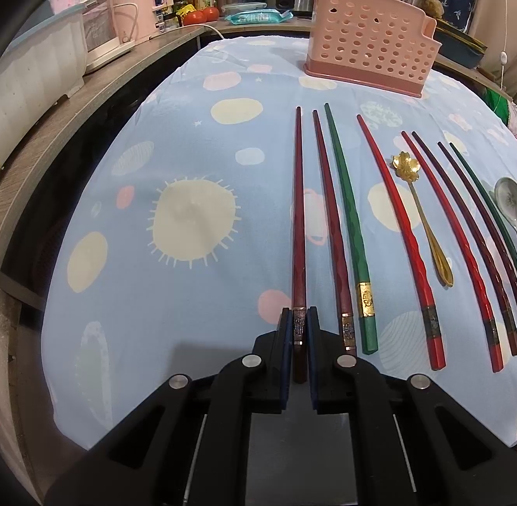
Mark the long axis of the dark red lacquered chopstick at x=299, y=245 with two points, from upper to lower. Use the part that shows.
x=297, y=107 and x=300, y=383
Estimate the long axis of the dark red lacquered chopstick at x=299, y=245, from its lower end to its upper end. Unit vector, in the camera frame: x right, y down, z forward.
(0.07, -0.89, 0.45)
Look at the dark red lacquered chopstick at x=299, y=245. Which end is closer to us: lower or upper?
lower
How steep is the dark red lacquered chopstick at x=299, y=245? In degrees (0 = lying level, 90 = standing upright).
1 degree
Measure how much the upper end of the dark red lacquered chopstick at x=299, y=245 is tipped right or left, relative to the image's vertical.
1 degree left
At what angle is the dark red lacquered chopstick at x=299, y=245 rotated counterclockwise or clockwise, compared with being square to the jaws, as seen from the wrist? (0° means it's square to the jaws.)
1 degree counterclockwise
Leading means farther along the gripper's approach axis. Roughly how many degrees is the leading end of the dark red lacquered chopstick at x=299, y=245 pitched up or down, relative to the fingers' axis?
47 degrees up
